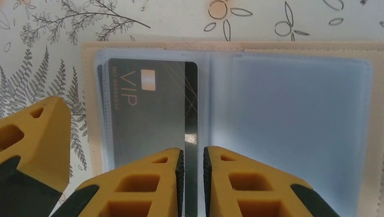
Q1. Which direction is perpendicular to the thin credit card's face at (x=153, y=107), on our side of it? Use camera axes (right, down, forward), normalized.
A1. [-0.40, 0.33, -0.85]

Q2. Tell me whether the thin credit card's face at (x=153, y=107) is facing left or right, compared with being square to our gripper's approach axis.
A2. left

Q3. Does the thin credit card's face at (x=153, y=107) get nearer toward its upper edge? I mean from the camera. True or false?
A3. true

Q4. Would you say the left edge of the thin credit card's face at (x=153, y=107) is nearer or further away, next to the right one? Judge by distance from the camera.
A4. further away

